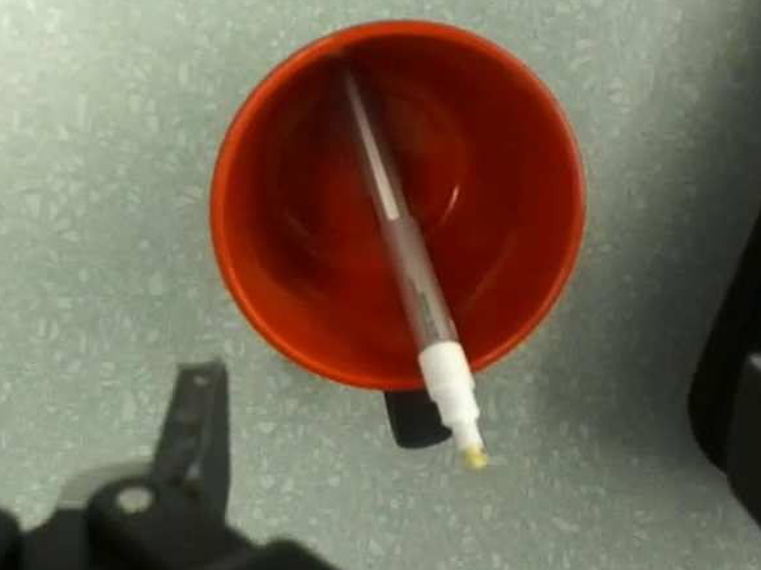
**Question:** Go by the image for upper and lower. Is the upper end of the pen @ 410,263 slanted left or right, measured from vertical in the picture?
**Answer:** Left

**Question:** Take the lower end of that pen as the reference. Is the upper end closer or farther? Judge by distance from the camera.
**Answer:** Farther

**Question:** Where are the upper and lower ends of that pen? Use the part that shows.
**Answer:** 342,60 and 478,468

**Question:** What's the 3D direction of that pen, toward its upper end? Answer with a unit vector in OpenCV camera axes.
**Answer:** x=-0.25, y=-0.82, z=0.51

